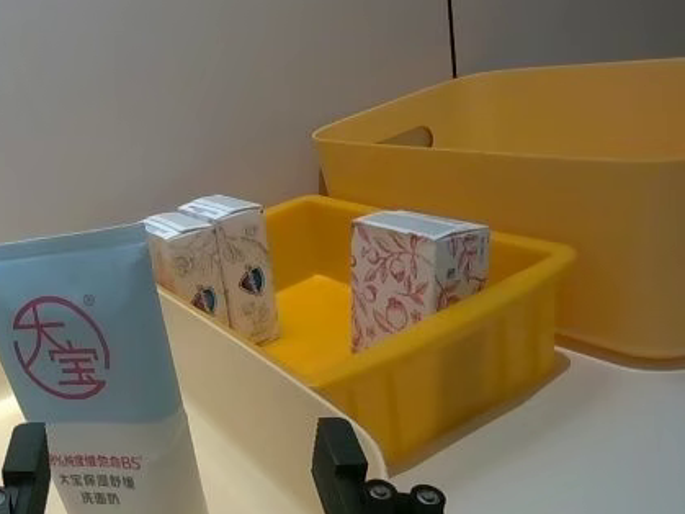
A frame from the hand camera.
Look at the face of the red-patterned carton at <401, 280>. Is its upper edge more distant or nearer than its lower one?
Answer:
nearer
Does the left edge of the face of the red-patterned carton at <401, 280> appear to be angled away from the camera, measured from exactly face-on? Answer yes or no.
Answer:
yes
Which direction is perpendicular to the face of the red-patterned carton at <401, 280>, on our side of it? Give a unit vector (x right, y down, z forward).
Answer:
[-0.77, 0.26, -0.58]
